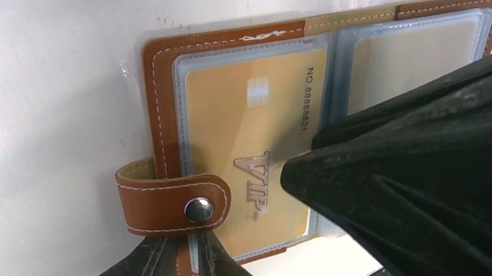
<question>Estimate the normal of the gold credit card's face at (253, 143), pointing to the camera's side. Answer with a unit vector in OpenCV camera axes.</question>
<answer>(0.45, 0.35, -0.82)</answer>
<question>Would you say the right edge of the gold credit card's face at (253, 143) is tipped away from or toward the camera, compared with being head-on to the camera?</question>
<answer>Away.</answer>
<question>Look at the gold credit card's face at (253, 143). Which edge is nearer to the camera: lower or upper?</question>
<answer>Upper.</answer>
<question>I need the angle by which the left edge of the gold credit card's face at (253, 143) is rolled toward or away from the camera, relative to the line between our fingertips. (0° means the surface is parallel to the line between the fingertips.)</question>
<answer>21° toward.</answer>
